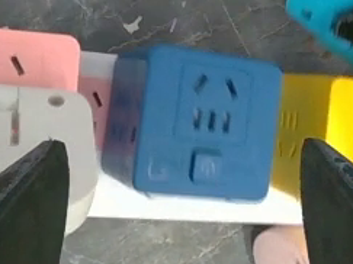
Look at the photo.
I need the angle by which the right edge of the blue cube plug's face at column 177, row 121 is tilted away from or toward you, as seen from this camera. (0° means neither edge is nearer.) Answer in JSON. {"direction": "away", "degrees": 17}
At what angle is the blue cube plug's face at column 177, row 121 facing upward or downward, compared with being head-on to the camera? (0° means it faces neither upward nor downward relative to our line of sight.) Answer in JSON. {"direction": "down", "degrees": 3}
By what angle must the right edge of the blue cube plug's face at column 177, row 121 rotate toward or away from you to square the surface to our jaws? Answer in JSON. {"turn": "toward", "degrees": 18}
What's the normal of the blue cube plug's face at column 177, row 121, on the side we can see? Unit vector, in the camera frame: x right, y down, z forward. [0.30, 0.06, -0.95]
